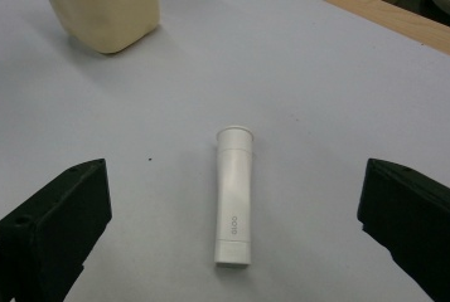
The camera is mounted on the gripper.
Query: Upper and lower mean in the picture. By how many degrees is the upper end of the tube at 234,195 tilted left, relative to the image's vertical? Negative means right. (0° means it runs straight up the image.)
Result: -2
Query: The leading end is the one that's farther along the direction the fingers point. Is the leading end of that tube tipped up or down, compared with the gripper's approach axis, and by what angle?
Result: 41° up.
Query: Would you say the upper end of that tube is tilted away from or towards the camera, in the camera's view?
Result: Away.
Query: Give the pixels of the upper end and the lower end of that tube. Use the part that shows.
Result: 236,127 and 231,267
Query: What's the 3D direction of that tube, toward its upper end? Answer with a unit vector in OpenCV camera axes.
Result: (0.05, -0.85, 0.52)
